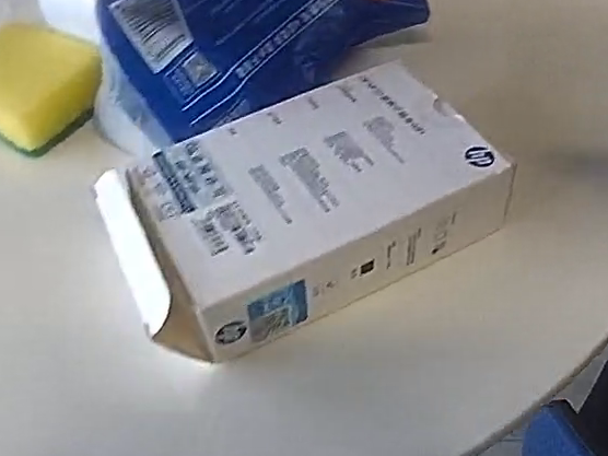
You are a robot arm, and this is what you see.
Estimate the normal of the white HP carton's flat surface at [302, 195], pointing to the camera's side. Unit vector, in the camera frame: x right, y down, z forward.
x=-0.06, y=-0.65, z=-0.76
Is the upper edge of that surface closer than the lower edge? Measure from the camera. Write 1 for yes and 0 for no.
0
